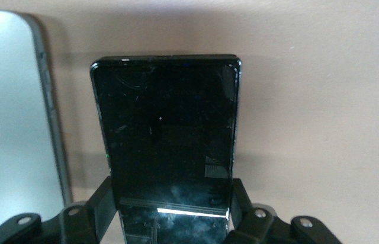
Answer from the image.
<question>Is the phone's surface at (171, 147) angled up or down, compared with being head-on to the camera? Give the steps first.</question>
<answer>Normal (right, down, forward): [-0.06, 0.44, -0.89]
Result: Down.</answer>
